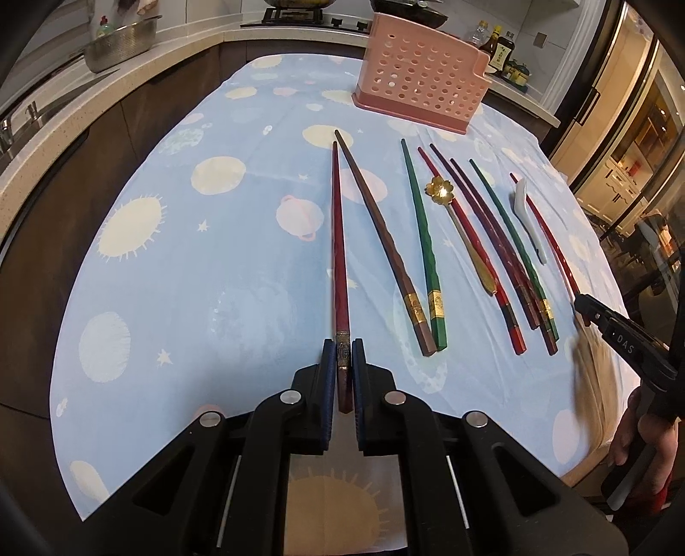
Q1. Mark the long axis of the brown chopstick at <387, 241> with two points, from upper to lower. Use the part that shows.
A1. <335, 130> and <431, 355>

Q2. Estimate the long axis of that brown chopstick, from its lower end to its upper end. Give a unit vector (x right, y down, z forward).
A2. [-0.24, -0.85, 0.47]

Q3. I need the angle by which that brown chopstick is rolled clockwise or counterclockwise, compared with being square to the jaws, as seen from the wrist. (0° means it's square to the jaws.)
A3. 19° counterclockwise.

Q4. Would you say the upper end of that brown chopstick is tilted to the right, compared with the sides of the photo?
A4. No.

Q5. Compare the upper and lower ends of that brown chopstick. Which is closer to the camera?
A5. The lower end.

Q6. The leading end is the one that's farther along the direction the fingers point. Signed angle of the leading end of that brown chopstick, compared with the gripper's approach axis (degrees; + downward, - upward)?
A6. -46

